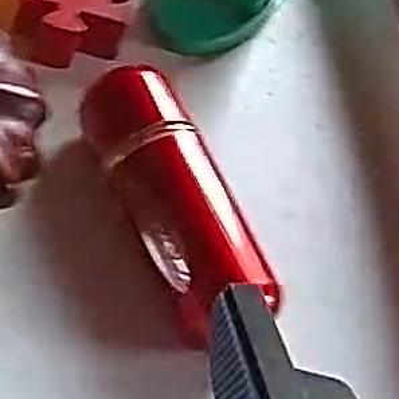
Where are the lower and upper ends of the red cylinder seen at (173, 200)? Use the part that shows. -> (241, 329) and (105, 72)
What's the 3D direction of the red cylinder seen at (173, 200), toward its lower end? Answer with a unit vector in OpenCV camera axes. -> [0.46, 0.84, -0.29]
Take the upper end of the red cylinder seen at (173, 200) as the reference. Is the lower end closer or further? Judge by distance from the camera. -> Closer
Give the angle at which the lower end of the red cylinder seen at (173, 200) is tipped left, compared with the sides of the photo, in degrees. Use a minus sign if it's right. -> -28
